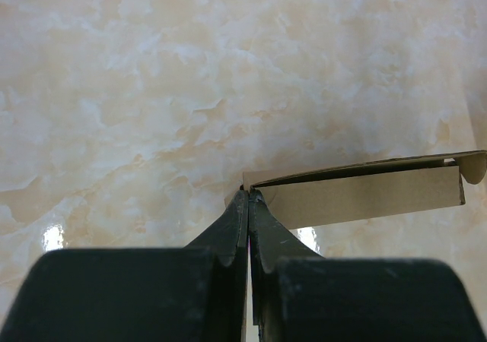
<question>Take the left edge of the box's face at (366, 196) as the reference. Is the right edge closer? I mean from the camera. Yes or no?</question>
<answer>No.</answer>
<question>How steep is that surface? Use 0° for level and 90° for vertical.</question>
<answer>15 deg.</answer>
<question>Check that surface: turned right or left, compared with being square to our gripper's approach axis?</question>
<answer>Right.</answer>
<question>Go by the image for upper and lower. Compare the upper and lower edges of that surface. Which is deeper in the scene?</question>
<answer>Lower.</answer>
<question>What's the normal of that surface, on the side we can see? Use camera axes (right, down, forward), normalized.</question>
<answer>x=0.17, y=0.14, z=-0.98</answer>
